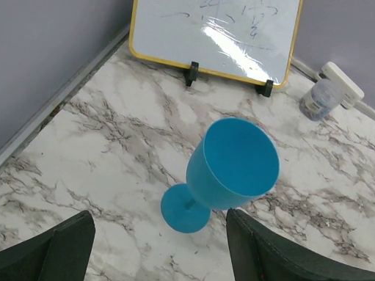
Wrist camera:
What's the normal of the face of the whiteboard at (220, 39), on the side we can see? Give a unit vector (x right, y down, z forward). (0.28, 0.03, -0.96)
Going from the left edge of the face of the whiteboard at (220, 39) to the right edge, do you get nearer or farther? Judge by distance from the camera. Farther.
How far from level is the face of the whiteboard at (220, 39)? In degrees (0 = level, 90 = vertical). 32°.
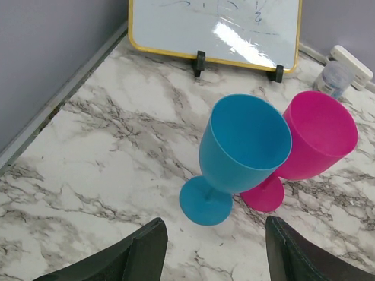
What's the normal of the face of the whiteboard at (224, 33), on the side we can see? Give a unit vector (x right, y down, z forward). (0.20, -0.03, -0.98)
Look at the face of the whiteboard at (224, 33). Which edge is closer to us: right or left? Left.
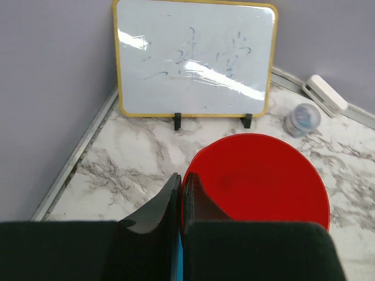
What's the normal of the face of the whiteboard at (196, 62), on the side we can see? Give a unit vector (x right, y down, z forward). (0.07, 0.28, -0.96)
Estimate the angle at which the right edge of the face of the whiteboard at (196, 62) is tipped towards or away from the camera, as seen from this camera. Away by 6°.
